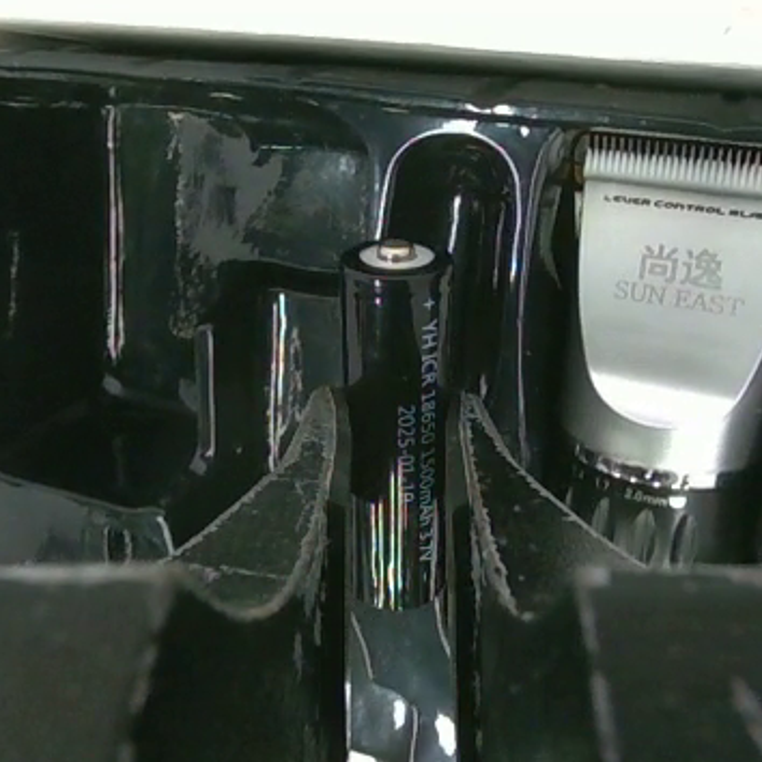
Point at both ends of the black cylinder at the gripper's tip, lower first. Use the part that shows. x=396, y=608 and x=399, y=239
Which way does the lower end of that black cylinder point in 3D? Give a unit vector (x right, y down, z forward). (0.00, 0.89, 0.46)
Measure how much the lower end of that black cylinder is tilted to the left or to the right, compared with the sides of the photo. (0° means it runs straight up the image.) 0°
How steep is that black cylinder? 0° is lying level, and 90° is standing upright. 2°
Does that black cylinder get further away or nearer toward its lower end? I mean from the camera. further away
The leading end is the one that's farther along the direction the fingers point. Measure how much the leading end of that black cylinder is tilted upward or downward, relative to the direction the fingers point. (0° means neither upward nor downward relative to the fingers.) up by 62°
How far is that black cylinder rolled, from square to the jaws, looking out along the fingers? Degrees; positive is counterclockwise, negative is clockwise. -1
